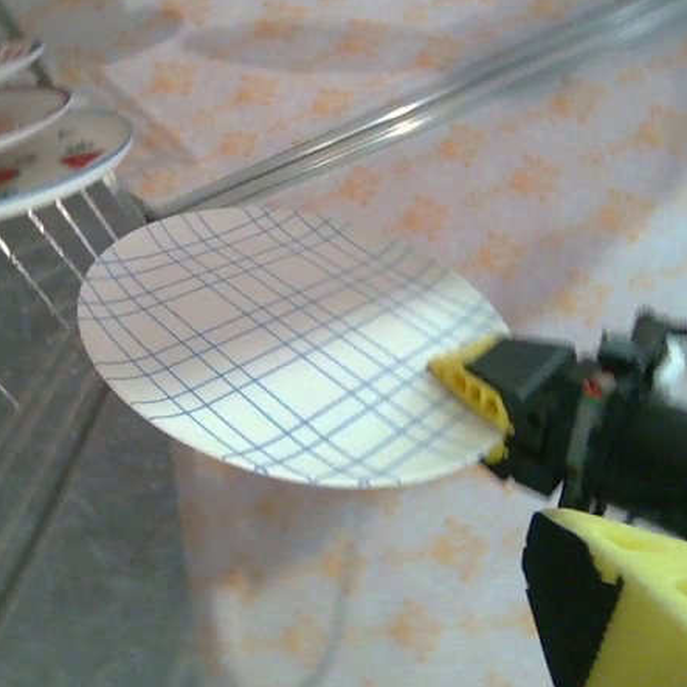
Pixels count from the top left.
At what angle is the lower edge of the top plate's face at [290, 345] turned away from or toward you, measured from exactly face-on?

Toward me by 52 deg.

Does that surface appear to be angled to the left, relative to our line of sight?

No.

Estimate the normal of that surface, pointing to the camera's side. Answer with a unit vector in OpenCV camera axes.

[0.23, -0.77, -0.59]

